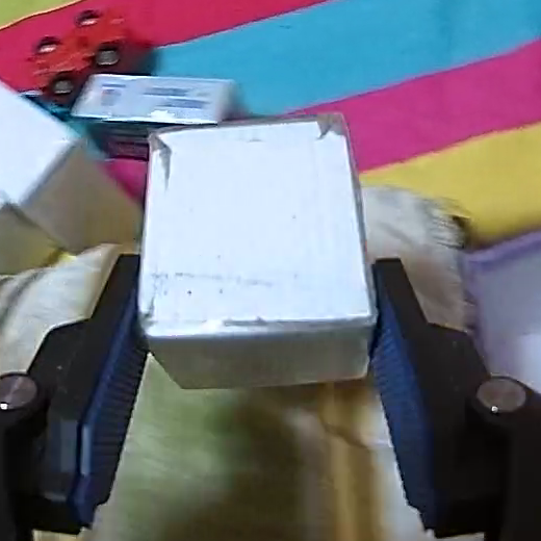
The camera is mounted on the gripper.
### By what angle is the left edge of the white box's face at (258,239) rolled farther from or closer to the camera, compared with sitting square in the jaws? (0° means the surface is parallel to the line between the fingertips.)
5 degrees farther from the camera

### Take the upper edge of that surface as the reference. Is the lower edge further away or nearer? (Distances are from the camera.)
nearer

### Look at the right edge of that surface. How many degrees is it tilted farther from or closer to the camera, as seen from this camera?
5 degrees closer to the camera

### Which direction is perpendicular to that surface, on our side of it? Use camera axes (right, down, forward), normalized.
[-0.06, -0.44, -0.90]

